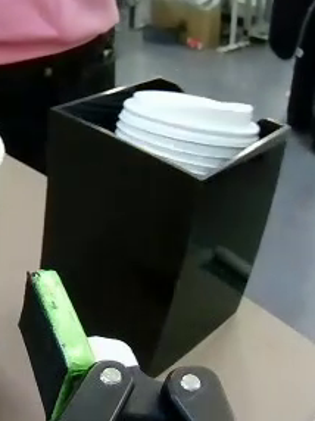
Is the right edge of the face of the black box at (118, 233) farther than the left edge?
Nope.
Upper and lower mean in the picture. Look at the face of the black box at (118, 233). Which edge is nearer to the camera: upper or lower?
The upper edge.
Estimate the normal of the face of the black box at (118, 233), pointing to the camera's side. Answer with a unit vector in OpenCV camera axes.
(-0.61, 0.32, -0.72)
